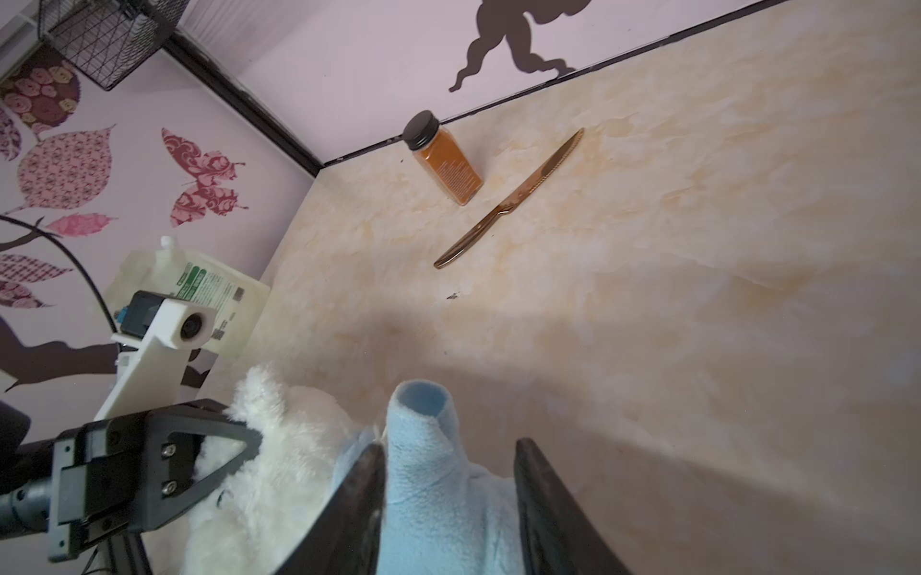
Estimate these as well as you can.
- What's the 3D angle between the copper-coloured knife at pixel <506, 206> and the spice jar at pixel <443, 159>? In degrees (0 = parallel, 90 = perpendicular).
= 89°
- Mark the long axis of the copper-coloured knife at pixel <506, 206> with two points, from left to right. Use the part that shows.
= <436, 269> and <586, 132>
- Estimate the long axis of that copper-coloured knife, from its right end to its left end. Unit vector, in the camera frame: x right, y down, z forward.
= [-0.76, 0.63, 0.16]
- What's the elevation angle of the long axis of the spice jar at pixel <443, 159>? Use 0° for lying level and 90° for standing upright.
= 85°
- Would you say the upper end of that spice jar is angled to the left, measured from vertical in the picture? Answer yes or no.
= yes
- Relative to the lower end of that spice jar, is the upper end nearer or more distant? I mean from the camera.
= nearer
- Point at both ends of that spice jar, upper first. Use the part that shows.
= <411, 119> and <472, 198>
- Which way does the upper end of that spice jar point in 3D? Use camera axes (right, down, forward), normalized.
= [-0.56, -0.49, -0.67]
